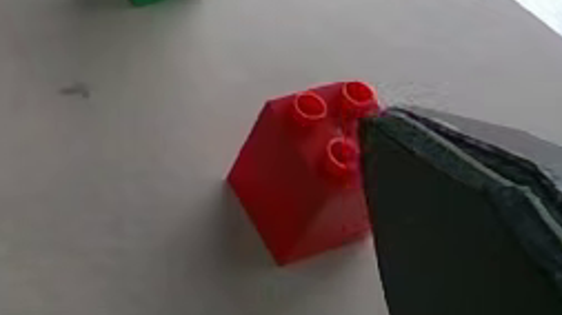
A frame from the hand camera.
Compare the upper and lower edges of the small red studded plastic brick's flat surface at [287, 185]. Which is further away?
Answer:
lower
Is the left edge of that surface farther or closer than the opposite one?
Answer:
farther
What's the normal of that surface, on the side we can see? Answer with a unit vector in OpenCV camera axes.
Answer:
[-0.76, 0.20, -0.61]
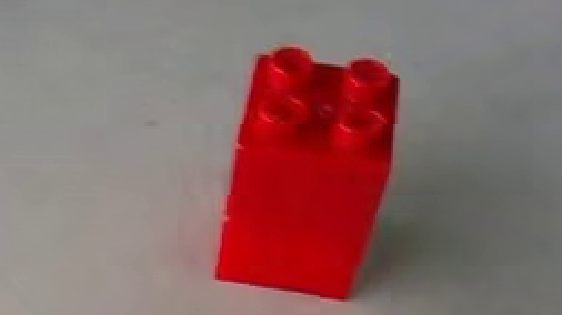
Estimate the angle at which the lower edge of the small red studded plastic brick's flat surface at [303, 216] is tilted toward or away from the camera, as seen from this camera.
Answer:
away by 39°
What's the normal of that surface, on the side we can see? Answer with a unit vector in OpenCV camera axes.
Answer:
[-0.04, 0.59, -0.81]
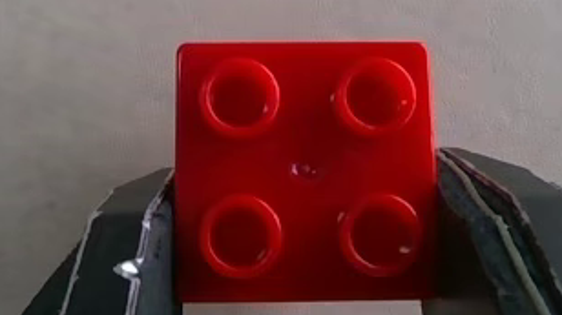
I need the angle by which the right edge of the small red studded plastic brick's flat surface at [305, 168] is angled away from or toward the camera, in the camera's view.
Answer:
away by 4°
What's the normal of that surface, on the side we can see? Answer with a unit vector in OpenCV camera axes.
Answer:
[0.03, -0.03, -1.00]
